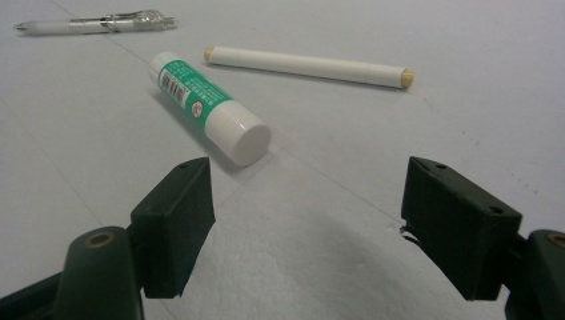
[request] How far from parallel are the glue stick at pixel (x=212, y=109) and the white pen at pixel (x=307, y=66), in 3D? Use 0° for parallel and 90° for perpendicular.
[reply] 32 degrees
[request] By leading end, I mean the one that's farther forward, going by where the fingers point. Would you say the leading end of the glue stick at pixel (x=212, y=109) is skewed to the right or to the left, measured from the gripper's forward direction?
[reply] left
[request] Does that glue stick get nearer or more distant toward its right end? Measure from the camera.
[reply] nearer
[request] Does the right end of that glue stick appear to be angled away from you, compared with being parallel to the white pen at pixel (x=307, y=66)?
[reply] no
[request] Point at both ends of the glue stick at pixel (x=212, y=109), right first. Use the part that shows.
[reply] (x=262, y=155) and (x=155, y=57)
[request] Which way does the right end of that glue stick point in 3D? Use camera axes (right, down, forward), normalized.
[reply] [0.67, 0.59, -0.45]
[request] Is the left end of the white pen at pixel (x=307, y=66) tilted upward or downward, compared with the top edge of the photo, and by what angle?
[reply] up by 7 degrees
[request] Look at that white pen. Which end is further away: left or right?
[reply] left
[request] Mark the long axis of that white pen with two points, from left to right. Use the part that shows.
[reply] (x=204, y=54) and (x=413, y=79)
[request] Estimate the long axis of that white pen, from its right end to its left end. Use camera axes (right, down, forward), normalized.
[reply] [-0.96, -0.18, 0.21]
